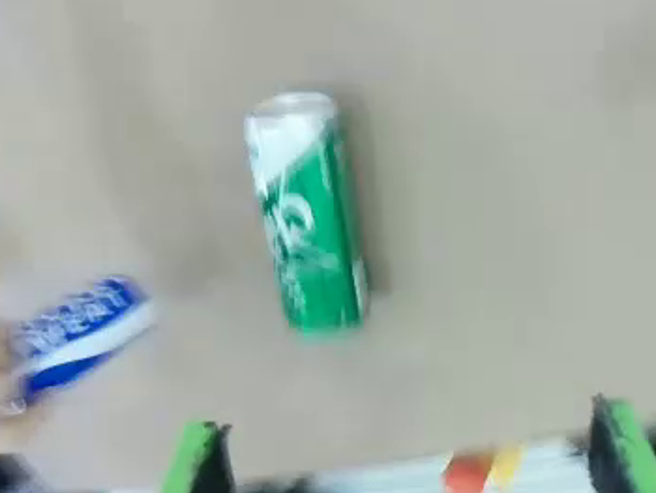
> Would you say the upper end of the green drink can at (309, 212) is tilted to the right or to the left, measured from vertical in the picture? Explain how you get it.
Ends: upper (290, 93); lower (330, 330)
Result: To the left.
